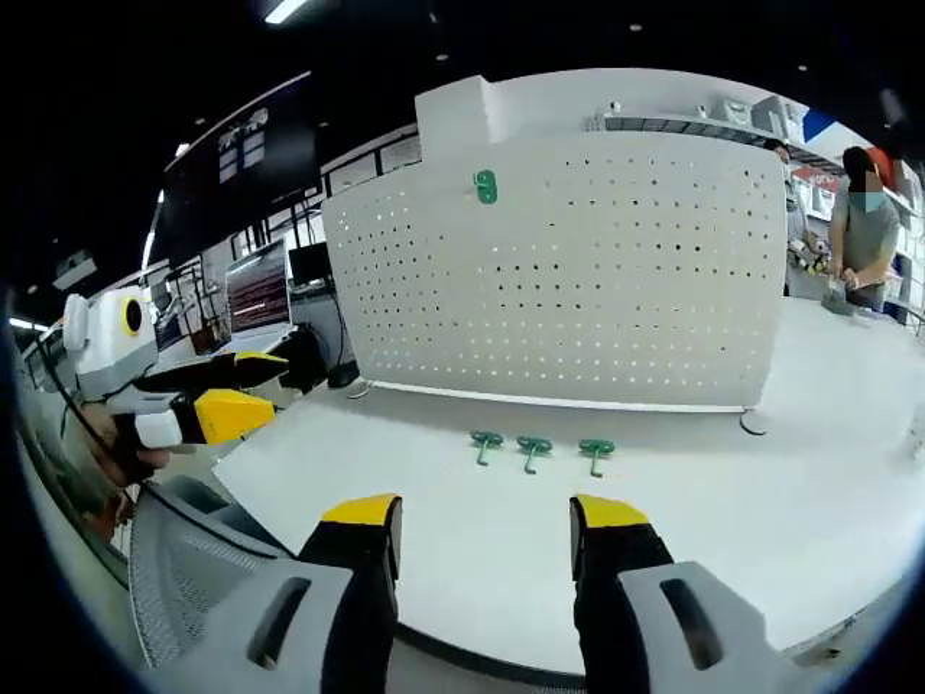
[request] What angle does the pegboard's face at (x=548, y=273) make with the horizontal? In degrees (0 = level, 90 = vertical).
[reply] 90°
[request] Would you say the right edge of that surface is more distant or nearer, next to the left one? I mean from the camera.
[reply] nearer
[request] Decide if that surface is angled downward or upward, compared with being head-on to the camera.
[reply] down
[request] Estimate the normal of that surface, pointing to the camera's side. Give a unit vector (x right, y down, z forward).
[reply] (-0.42, 0.41, -0.81)
